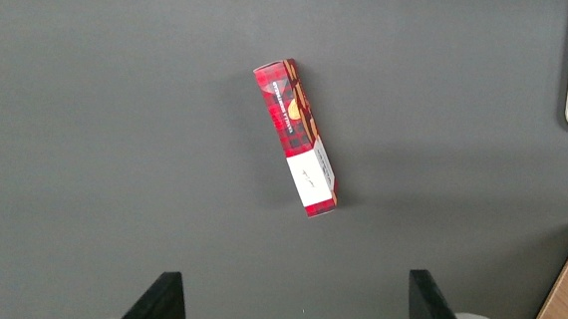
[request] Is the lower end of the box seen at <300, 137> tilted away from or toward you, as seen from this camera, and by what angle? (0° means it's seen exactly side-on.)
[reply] 5 deg away
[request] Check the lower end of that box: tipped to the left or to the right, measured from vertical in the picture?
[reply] Right
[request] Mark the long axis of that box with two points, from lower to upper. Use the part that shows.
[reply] <326, 212> and <273, 62>
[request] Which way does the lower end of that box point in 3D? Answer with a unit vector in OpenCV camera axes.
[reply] [0.34, 0.93, 0.13]
